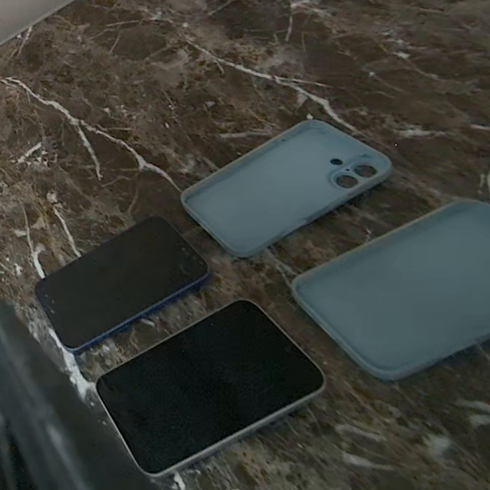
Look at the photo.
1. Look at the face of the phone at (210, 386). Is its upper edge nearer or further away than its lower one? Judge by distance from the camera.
further away
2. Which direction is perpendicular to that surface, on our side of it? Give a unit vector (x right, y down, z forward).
(-0.09, -0.55, -0.83)
